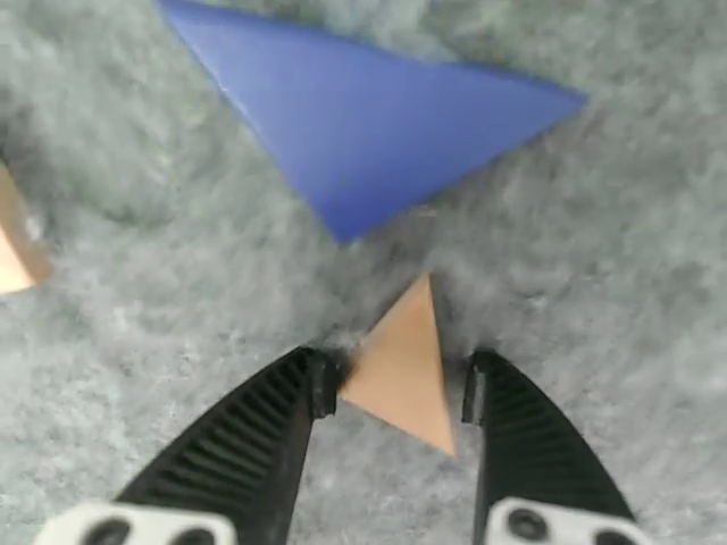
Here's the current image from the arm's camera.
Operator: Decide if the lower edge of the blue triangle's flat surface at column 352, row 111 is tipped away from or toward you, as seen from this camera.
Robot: away from me
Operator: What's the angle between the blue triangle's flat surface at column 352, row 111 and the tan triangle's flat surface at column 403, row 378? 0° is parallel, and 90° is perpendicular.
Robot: 6°
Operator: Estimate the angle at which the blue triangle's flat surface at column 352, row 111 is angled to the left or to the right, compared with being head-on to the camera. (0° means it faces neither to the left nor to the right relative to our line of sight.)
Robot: to the left by 6°
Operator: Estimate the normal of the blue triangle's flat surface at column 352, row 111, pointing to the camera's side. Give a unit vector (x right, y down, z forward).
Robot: [-0.07, 0.47, -0.88]
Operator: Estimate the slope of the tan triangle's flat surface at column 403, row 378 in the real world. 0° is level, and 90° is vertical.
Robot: 4°
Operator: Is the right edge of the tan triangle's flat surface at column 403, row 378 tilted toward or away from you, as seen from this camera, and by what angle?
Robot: toward me by 8°
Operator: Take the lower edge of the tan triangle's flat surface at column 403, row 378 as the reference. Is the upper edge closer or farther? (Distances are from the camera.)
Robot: closer
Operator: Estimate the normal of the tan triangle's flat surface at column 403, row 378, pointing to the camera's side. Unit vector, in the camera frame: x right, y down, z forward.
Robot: [-0.16, 0.50, -0.85]
